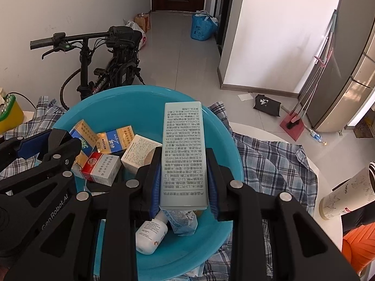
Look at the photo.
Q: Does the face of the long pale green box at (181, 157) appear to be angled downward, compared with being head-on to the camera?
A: No
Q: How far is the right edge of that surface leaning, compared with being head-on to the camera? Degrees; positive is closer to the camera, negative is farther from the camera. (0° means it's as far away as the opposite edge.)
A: 4
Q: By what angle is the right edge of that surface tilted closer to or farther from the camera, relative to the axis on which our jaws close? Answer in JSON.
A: {"direction": "closer", "degrees": 4}
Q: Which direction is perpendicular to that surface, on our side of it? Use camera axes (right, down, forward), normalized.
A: (-0.03, -0.45, -0.89)
